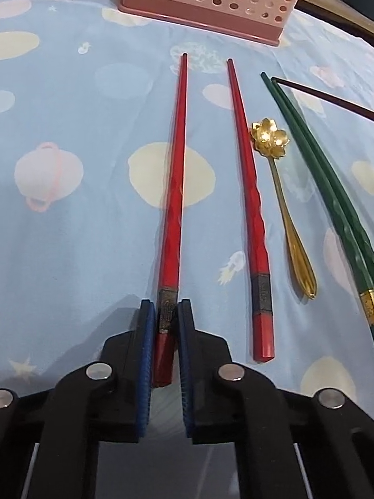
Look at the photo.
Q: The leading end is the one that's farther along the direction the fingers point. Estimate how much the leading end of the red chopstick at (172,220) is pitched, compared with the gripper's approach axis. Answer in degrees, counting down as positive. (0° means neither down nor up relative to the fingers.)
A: -41
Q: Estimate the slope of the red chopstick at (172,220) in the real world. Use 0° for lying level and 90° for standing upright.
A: 1 degree
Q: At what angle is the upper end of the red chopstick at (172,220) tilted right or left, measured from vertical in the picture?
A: 4 degrees right
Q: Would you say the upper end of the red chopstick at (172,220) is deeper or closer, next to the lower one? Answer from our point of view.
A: deeper
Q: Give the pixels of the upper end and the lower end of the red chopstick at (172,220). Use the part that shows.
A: (184,53) and (160,386)
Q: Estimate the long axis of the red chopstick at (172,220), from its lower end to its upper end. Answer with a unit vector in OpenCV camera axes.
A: (0.04, -0.87, 0.49)
